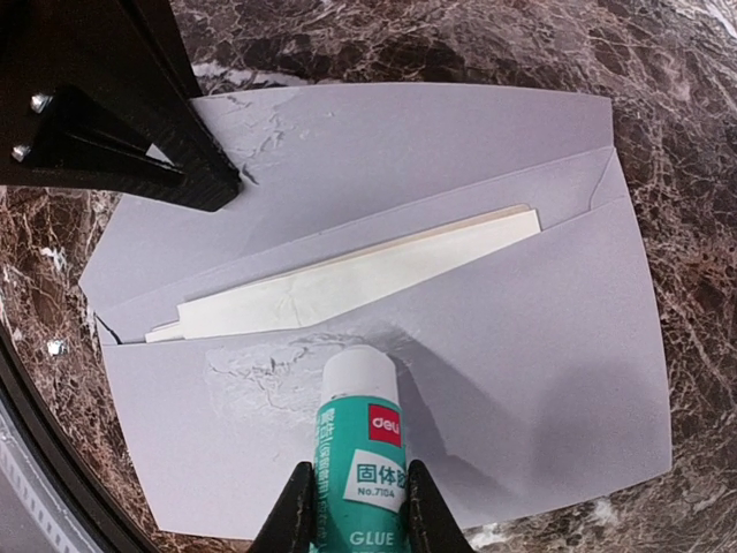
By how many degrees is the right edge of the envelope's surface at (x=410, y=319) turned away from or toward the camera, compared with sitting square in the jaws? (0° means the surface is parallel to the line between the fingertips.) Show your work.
Normal (right, down, forward): [-0.22, 0.05, -0.98]
Line between the fingertips: [1.00, -0.01, 0.02]
Result: toward the camera by 14 deg
